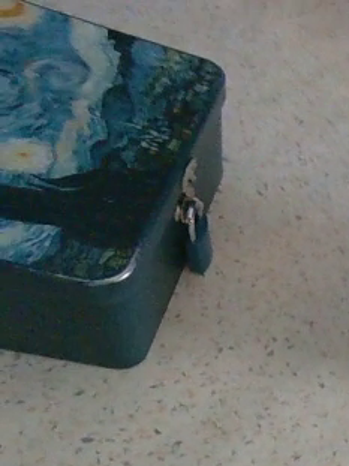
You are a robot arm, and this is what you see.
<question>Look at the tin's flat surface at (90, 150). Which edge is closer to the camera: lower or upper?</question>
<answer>Lower</answer>
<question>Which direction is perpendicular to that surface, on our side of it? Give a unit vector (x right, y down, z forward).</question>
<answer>x=-0.04, y=-0.68, z=-0.73</answer>
